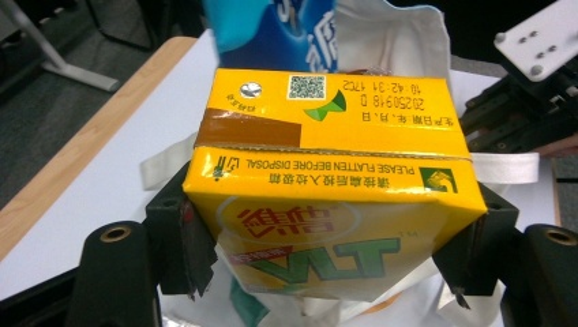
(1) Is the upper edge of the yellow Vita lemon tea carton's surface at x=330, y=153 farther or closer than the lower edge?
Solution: farther
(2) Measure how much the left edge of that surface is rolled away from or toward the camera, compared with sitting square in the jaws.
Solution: away by 1°
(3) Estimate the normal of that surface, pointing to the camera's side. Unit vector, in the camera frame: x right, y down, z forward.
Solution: (-0.02, -0.47, -0.88)
